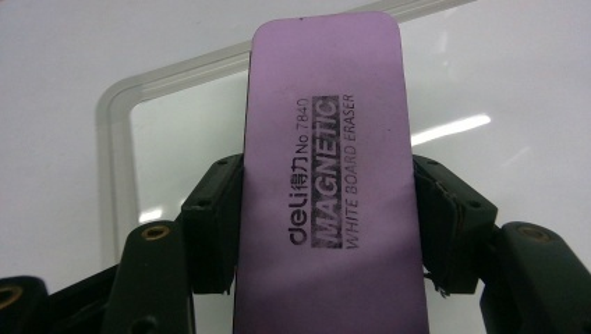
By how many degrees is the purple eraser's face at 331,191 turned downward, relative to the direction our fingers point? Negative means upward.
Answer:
-31
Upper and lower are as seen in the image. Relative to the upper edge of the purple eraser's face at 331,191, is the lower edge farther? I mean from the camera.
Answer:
no
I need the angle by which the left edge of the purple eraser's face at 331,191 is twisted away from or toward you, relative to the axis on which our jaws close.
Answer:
away by 7°
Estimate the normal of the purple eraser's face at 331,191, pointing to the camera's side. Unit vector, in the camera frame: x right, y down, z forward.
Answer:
x=-0.12, y=-0.23, z=-0.97
